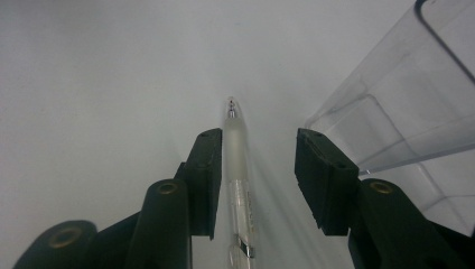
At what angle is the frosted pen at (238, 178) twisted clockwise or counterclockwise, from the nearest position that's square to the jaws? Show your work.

Ends: upper (231, 98); lower (246, 268)
Axis, lower to upper (right, down, forward): x=-0.09, y=-0.96, z=0.28
Fingers: x=-0.01, y=-0.31, z=0.95
Result: 6 degrees counterclockwise

